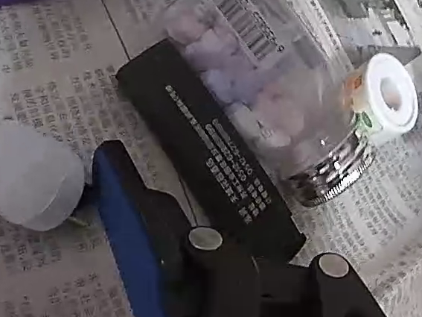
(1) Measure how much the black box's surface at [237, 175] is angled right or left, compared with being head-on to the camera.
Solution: 27° right
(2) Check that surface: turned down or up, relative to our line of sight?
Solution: up
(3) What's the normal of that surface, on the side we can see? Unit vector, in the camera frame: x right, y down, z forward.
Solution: [0.39, -0.18, -0.90]
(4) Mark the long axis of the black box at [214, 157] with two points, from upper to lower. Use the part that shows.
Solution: [137, 54] and [286, 262]
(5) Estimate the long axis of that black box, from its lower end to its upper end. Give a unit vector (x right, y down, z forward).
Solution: [-0.60, -0.80, -0.09]
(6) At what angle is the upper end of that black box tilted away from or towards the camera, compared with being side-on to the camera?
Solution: 6° towards
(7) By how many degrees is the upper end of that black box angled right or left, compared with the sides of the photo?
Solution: 36° left
